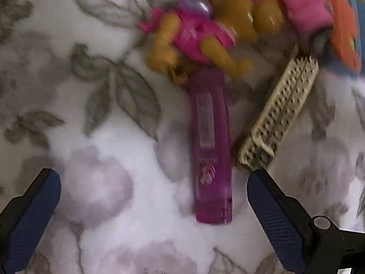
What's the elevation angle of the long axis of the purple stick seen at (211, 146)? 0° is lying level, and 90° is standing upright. 0 degrees
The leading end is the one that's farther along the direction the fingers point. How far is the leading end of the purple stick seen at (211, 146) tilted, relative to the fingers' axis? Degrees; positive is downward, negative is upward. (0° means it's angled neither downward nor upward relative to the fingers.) -69
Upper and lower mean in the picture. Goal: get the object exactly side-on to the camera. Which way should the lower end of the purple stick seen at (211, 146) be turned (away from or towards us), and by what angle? turn it towards us by 5 degrees
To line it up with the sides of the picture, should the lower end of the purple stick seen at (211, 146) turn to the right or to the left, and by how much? turn it left by 4 degrees
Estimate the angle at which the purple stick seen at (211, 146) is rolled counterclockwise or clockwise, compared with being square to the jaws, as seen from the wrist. CCW by 5 degrees
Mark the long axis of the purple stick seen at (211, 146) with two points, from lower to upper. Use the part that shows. (214, 225) and (204, 67)
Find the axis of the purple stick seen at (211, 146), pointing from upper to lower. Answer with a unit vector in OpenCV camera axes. x=0.08, y=1.00, z=0.04
